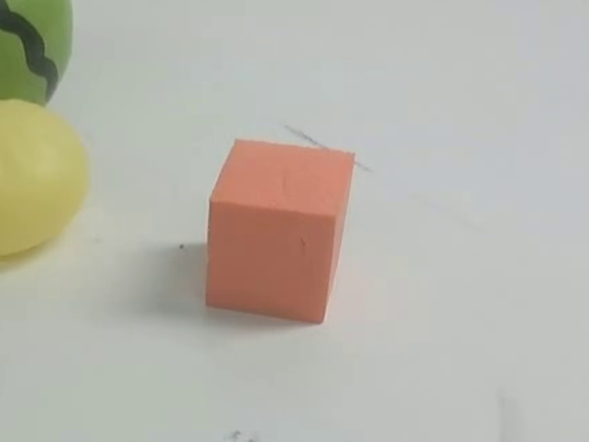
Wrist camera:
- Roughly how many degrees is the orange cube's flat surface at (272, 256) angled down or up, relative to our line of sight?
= 36° down
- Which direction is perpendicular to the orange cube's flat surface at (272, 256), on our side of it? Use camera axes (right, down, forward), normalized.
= (-0.14, 0.55, -0.82)
